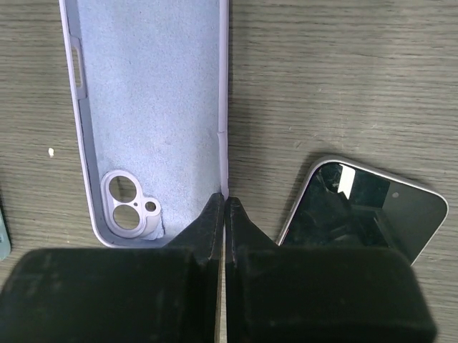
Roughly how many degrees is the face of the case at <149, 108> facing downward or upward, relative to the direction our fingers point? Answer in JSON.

{"direction": "up", "degrees": 34}

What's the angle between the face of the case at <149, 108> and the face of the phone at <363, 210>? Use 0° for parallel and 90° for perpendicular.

4°

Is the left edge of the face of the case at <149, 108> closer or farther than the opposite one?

farther

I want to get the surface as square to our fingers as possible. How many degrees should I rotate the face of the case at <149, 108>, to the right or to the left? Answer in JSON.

{"turn": "right", "degrees": 10}

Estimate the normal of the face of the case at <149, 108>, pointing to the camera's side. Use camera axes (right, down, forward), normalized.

[-0.14, 0.28, -0.95]

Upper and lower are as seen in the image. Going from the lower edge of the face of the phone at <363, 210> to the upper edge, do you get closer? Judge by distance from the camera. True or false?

true

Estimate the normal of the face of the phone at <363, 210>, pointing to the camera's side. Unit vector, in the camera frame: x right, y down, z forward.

[-0.14, 0.34, -0.93]

